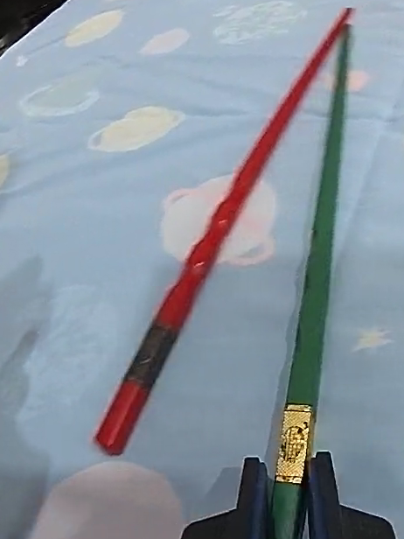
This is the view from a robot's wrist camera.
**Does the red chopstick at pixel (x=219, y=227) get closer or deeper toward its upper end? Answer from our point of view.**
deeper

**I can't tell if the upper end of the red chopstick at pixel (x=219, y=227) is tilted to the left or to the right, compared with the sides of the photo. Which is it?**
right

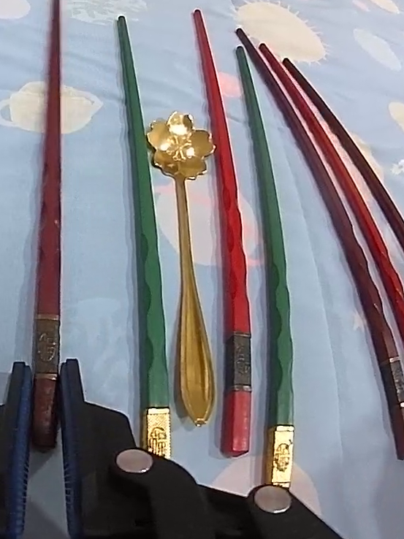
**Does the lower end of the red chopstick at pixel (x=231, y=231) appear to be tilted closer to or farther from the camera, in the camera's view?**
closer

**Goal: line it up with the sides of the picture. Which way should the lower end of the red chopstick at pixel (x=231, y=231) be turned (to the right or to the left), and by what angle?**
turn it left by 5°

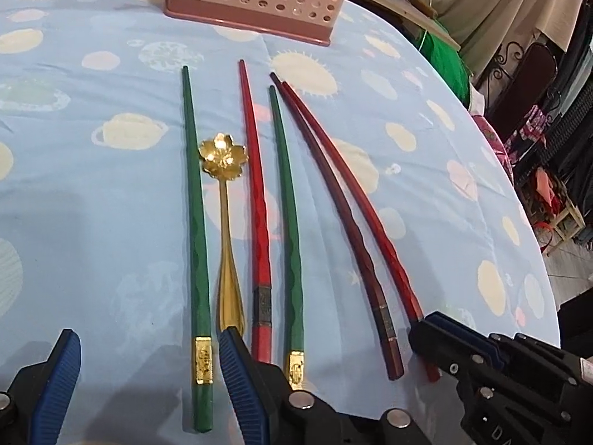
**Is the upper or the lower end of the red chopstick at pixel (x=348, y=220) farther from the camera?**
upper

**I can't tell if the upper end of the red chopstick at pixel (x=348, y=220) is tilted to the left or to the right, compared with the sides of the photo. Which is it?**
left

